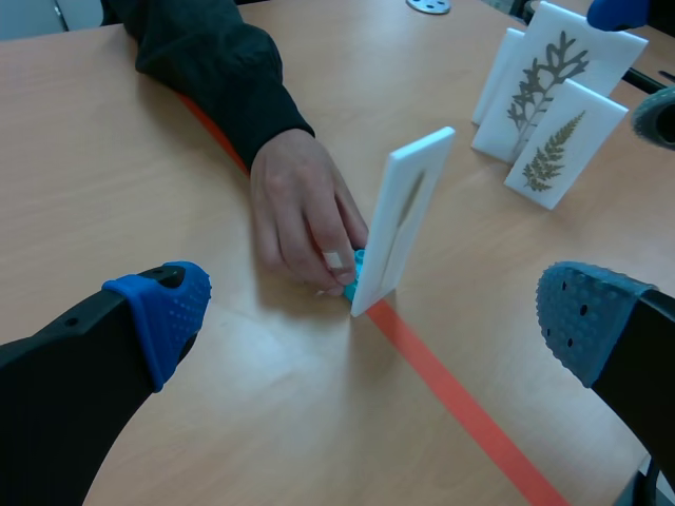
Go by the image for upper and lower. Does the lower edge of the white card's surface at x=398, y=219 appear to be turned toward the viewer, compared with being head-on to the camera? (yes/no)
No.
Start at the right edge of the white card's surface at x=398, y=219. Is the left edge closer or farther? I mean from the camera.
Closer.
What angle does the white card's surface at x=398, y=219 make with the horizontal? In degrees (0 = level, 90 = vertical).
88°.
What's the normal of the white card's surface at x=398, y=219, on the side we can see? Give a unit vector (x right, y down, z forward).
x=0.67, y=0.62, z=-0.42
